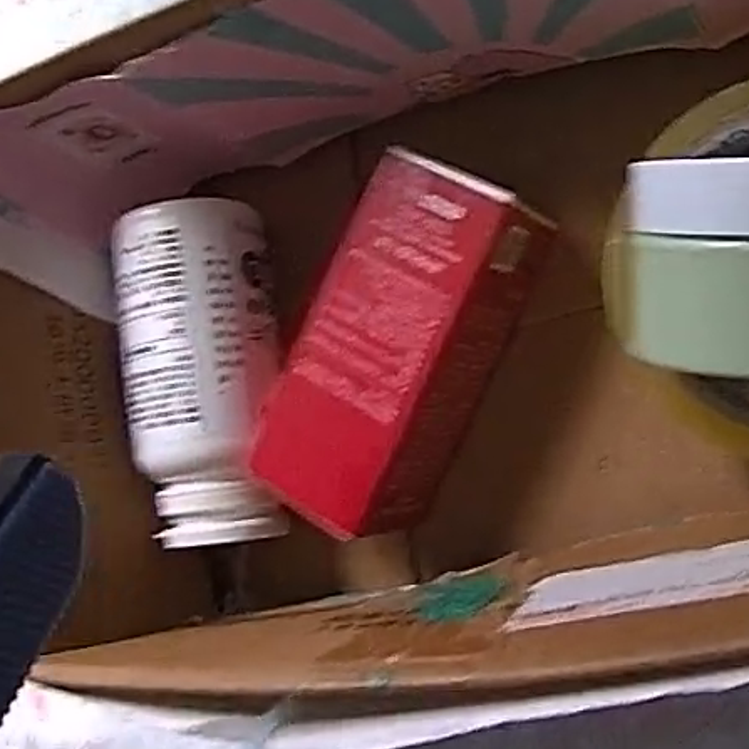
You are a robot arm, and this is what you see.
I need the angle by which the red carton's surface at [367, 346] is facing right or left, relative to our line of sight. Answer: left by 27 degrees
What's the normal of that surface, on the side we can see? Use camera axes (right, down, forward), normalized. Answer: [-0.44, -0.04, -0.89]
